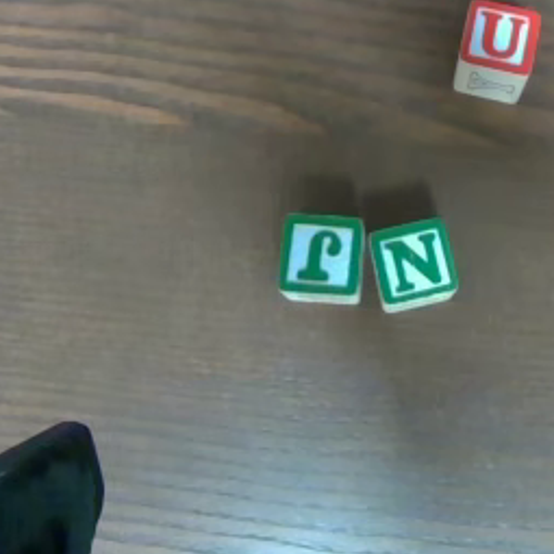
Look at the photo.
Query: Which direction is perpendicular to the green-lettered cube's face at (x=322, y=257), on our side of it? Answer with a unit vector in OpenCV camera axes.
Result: [-0.15, -0.15, -0.98]
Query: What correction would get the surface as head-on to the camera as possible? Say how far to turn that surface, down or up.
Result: turn it down by 10 deg
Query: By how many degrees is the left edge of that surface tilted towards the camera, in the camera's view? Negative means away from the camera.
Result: -5
